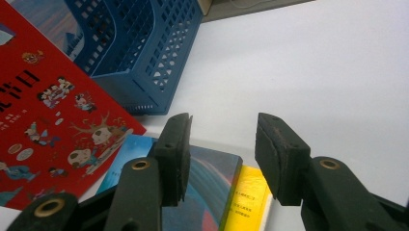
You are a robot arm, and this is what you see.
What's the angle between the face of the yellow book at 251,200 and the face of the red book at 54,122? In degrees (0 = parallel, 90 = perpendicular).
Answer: 85 degrees
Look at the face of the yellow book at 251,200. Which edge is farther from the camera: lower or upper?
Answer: the upper edge
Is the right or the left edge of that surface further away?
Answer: the left edge
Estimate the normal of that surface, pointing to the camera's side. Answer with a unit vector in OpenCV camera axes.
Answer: x=-0.33, y=-0.53, z=-0.78
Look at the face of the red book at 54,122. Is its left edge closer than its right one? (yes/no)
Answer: yes
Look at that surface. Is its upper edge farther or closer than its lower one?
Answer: closer
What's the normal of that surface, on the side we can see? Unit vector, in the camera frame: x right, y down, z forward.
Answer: x=0.68, y=0.35, z=-0.65
